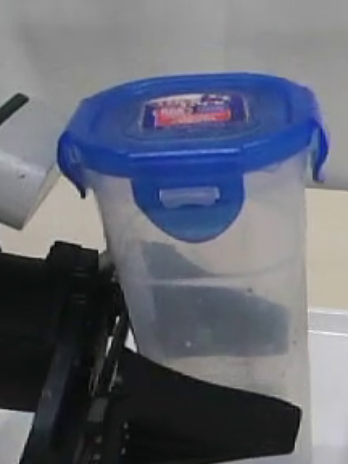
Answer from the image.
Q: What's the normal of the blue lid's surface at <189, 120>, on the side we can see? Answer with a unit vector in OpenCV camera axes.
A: [-0.13, -0.88, -0.45]
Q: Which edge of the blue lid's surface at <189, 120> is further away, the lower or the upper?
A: the upper edge
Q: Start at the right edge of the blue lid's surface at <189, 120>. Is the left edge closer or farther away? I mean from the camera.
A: farther away
